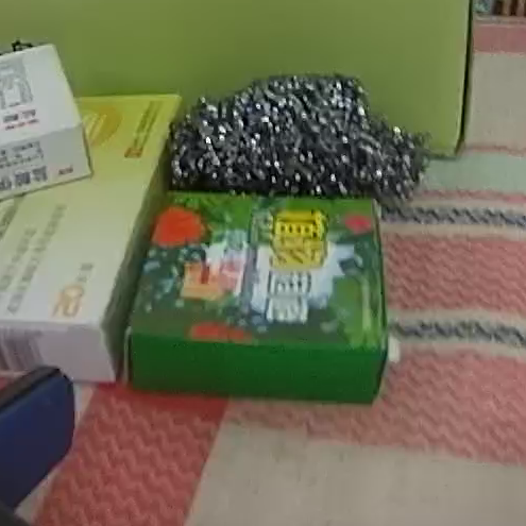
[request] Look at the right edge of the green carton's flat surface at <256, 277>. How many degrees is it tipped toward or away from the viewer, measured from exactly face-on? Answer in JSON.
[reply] {"direction": "none", "degrees": 0}
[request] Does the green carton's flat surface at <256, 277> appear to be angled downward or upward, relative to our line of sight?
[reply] up
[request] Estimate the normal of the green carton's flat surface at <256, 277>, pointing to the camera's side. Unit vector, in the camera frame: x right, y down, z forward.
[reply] (0.00, -0.77, -0.63)
